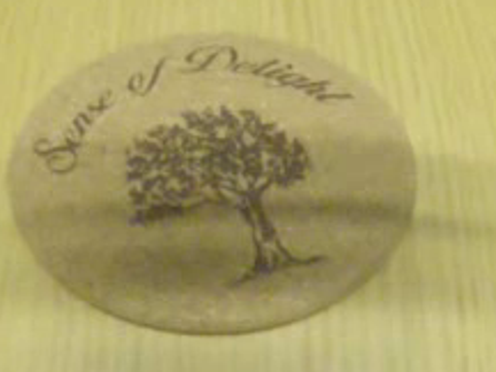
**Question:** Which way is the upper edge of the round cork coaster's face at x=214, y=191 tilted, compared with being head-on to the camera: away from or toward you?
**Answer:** away

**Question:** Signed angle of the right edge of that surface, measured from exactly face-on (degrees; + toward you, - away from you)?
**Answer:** 5

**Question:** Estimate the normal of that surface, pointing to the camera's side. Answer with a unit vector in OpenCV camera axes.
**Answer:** [-0.03, -0.61, -0.79]

